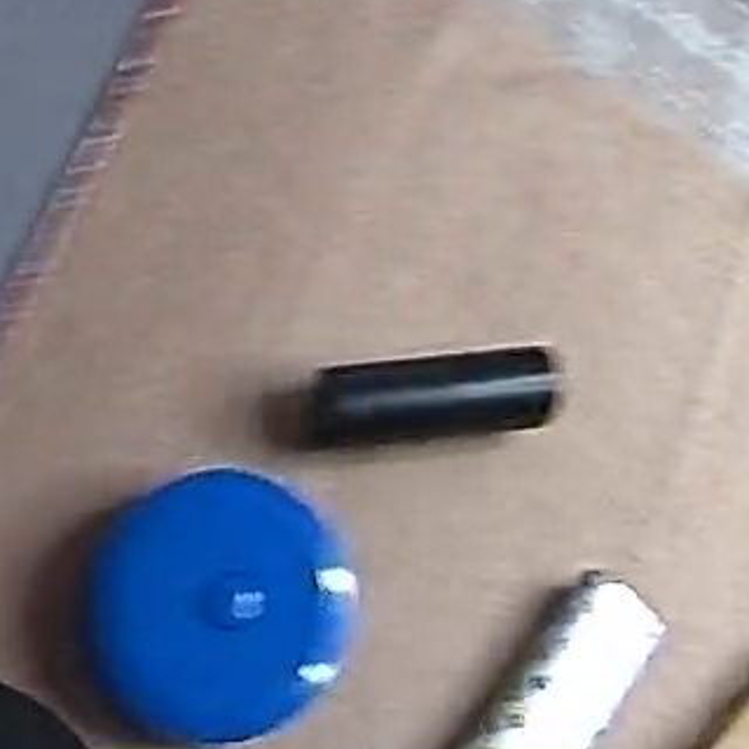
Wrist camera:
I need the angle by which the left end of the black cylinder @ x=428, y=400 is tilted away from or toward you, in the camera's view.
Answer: toward me by 26°
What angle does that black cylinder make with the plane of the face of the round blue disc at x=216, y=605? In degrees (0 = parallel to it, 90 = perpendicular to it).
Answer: 3°
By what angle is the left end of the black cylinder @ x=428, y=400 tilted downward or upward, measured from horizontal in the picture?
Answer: downward by 7°
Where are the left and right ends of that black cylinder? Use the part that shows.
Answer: x=294, y=415 and x=562, y=382
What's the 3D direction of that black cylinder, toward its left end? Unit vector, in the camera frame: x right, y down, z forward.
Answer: (-0.91, 0.07, -0.41)
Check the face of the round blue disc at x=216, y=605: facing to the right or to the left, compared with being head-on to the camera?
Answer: to the right
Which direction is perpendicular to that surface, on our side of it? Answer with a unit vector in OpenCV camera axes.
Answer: (0.42, -0.28, -0.86)
